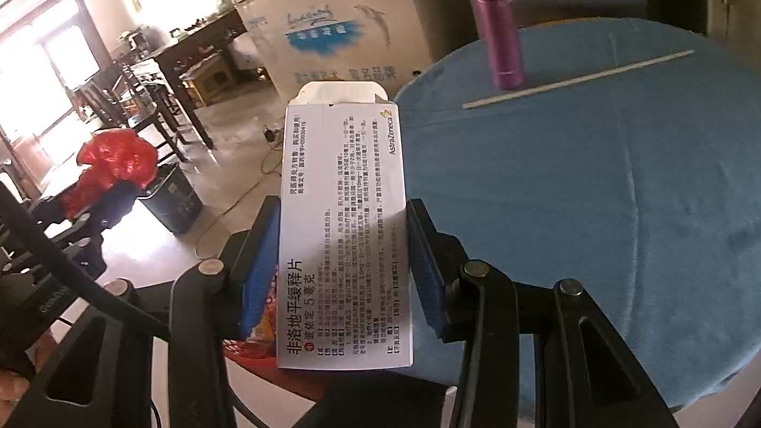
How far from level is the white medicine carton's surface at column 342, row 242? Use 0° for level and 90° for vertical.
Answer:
39°
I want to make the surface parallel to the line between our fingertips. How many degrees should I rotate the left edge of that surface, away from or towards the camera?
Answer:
turn it towards the camera by 1°
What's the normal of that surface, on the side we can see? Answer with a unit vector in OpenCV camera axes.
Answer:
[0.11, -0.17, -0.98]
